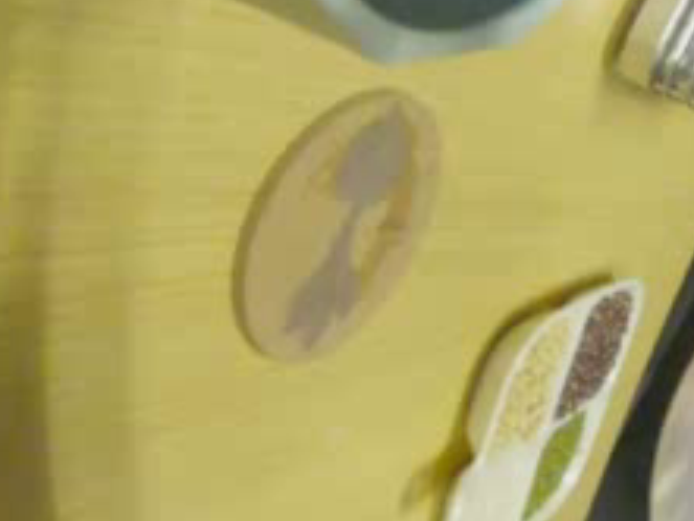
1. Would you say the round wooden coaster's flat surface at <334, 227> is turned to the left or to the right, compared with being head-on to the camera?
right
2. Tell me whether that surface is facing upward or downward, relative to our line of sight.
down
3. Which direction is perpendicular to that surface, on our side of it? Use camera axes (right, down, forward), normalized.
(0.76, 0.35, -0.55)
